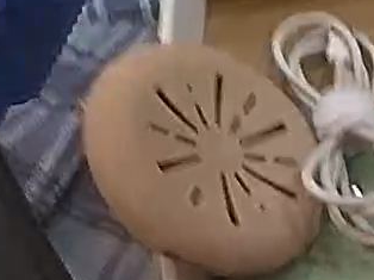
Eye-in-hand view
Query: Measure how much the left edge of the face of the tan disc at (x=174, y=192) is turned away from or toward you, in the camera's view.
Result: Toward me by 30°
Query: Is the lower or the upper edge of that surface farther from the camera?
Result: The upper edge
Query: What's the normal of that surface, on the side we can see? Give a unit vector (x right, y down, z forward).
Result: [0.49, -0.37, -0.79]
